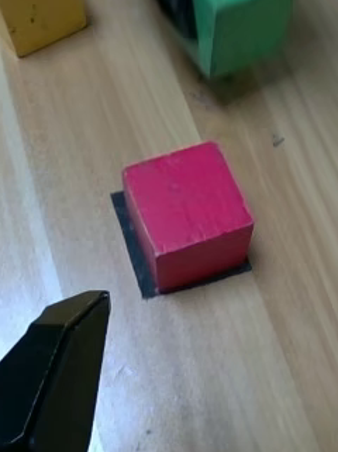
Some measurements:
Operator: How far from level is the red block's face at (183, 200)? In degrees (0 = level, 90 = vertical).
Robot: 1°
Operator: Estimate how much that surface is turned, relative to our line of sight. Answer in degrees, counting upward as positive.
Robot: 30
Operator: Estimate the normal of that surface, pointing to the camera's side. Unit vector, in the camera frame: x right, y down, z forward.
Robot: (-0.02, -0.46, -0.89)
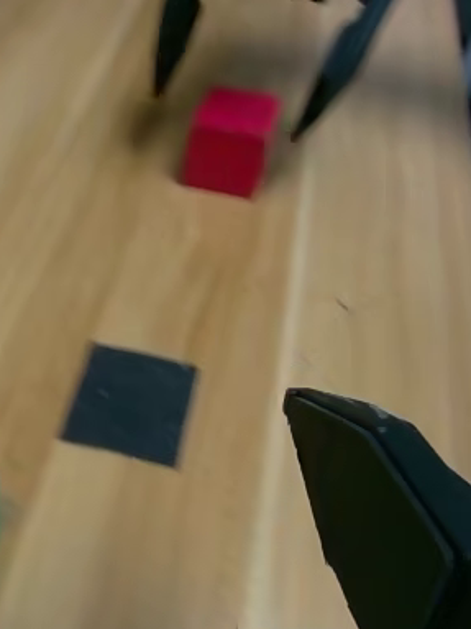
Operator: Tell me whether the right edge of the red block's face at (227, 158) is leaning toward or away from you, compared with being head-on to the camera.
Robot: toward
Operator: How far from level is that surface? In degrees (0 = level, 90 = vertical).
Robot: 86°
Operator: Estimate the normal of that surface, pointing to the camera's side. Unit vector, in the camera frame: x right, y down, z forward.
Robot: (-0.19, 0.60, -0.77)
